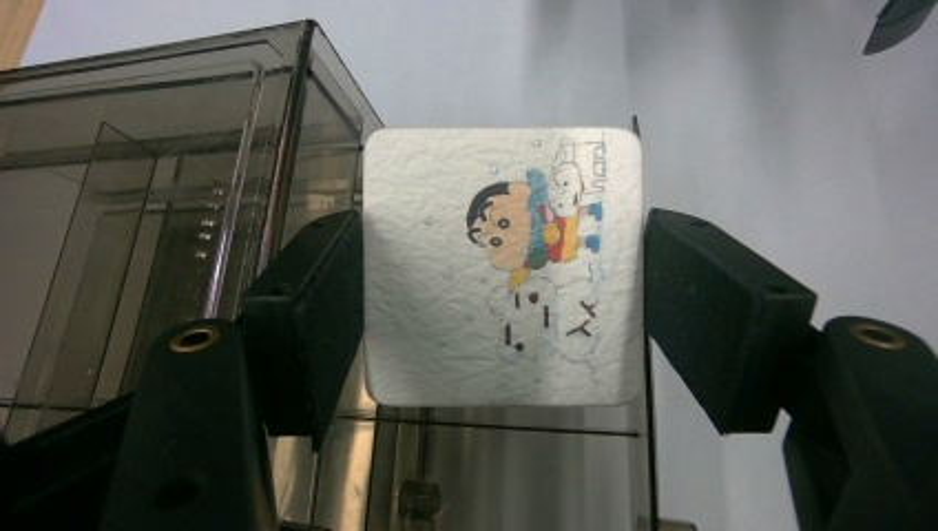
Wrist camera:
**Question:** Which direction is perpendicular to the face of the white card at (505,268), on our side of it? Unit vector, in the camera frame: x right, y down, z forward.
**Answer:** [-0.05, 0.01, -1.00]

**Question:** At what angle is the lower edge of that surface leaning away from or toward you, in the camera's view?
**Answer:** away by 1 deg

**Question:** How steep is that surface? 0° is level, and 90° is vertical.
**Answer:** 21 deg

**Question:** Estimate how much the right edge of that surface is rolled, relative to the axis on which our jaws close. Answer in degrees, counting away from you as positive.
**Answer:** -3

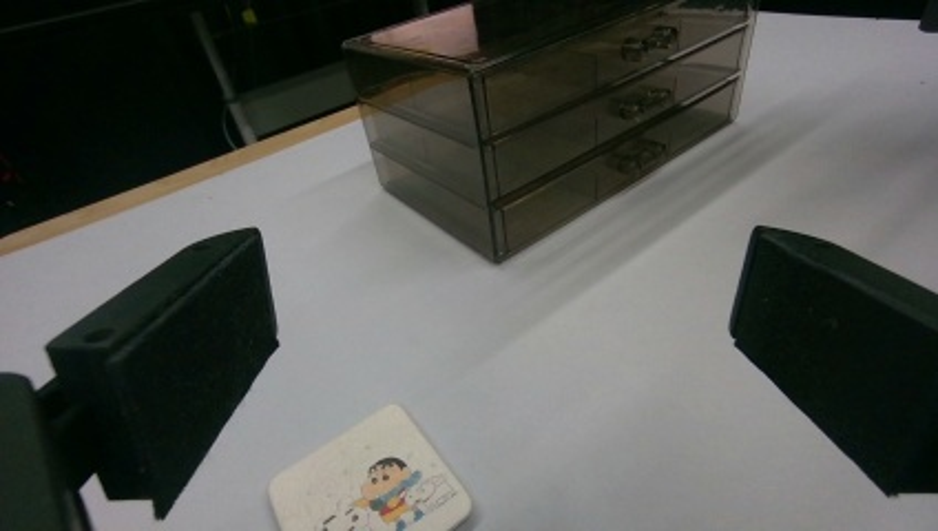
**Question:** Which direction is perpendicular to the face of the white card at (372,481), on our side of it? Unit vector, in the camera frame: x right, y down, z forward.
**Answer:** [-0.13, -0.78, -0.61]

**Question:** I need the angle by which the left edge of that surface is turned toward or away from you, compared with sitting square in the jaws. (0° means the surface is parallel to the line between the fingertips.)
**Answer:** away by 7 deg

